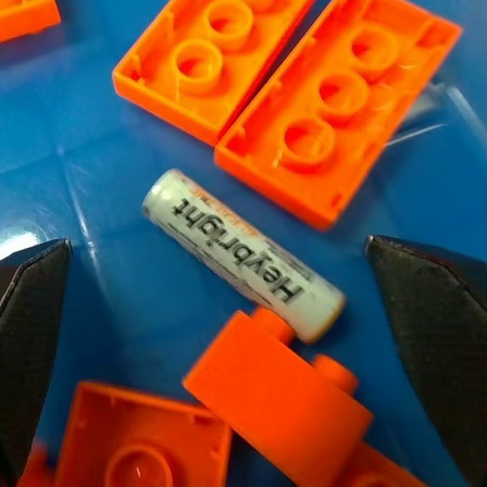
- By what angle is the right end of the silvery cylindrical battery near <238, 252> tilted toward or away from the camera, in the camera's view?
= Toward the camera by 3°.
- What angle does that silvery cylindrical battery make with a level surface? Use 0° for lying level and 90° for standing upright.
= 1°.
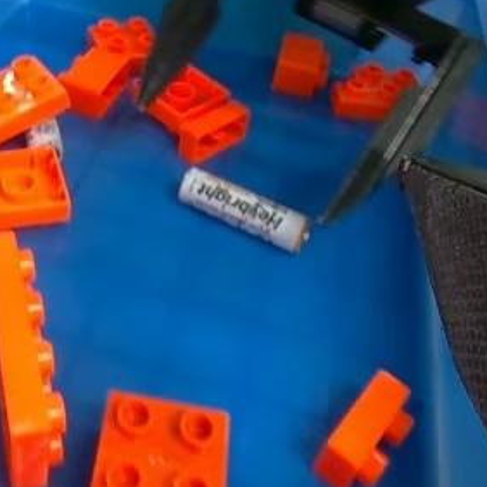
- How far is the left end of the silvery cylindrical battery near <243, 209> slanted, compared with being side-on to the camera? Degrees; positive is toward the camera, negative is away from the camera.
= -12
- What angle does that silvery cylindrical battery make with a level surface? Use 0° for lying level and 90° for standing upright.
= 1°.
